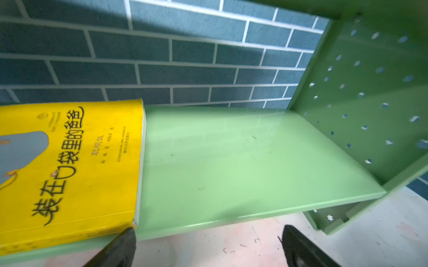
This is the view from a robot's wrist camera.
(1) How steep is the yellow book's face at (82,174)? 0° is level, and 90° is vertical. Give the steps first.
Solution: Normal (right, down, forward): x=0.14, y=-0.74, z=-0.65
Up: x=0.16, y=-0.82, z=-0.54
Result: 8 deg
